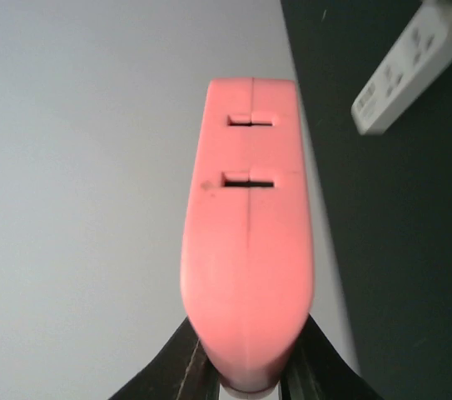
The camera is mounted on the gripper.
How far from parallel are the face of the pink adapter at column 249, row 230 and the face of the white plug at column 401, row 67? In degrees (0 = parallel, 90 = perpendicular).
83 degrees.

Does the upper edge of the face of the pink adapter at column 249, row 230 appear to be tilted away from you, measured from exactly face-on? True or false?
True.

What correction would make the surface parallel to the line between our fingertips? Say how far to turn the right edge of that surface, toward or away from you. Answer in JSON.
{"turn": "toward", "degrees": 3}

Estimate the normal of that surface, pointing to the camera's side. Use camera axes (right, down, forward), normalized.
(-0.03, -0.52, -0.85)

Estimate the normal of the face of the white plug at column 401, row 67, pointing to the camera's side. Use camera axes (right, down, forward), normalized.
(-0.97, 0.15, -0.21)

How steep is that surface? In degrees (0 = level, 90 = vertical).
2 degrees.

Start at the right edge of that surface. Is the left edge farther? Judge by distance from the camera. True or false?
True.

